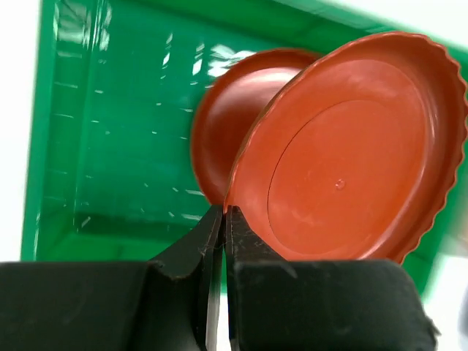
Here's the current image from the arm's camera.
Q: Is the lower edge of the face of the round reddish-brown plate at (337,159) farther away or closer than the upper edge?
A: farther away
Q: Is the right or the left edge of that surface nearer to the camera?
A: the left edge
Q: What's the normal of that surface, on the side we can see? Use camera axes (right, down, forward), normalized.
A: x=0.37, y=0.34, z=-0.86
